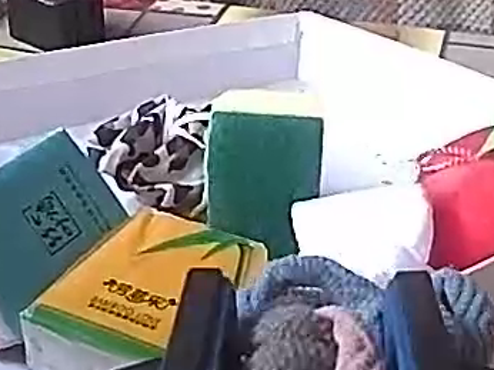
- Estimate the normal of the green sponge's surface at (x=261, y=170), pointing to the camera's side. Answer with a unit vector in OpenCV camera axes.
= [-0.15, 0.34, -0.93]
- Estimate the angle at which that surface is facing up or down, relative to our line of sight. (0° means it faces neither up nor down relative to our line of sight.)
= 19 degrees down
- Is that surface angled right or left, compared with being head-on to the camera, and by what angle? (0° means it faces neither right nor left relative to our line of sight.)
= 8 degrees left
